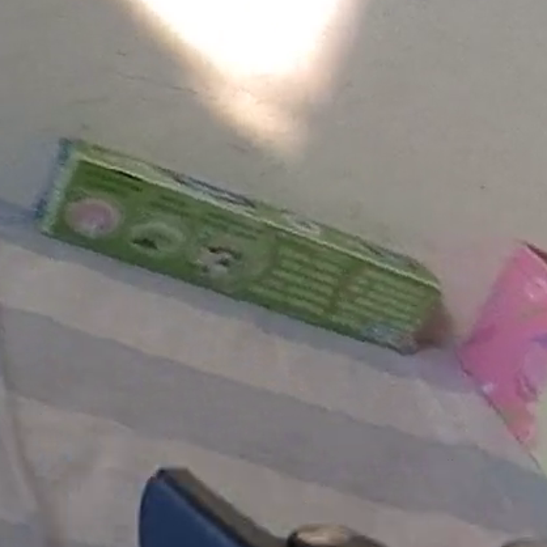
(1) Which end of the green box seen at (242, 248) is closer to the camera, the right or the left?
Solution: The left end.
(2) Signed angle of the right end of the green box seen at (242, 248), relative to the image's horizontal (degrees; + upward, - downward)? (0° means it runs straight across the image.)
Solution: -21
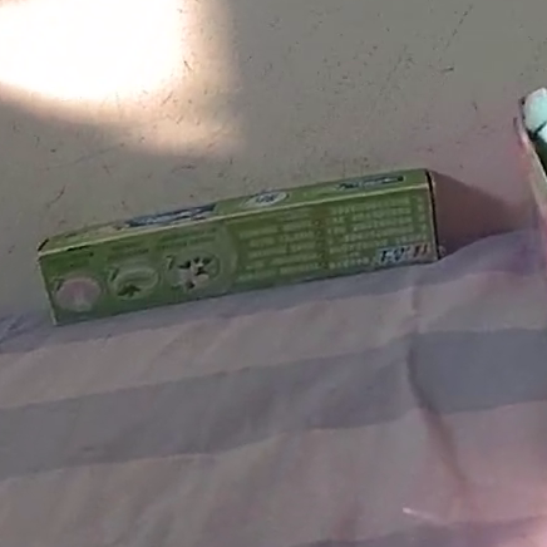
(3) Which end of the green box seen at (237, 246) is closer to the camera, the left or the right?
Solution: The right end.
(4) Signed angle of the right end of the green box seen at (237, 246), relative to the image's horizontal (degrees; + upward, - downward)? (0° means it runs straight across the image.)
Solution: 10
